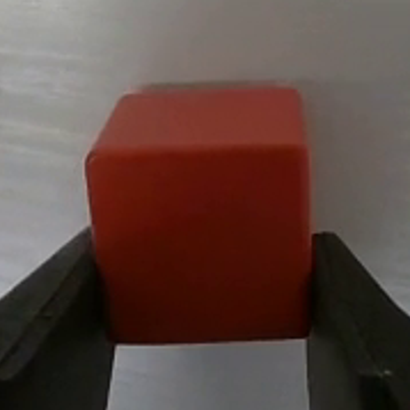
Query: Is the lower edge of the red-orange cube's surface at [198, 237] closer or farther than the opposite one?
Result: Farther.
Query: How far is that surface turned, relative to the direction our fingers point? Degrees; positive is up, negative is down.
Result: 31
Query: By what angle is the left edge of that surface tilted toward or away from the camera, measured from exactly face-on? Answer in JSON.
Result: {"direction": "away", "degrees": 3}
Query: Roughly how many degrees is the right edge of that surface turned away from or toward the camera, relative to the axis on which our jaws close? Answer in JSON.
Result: {"direction": "away", "degrees": 1}
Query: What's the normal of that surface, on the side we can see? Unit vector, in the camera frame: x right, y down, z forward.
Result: [-0.03, 0.39, -0.92]
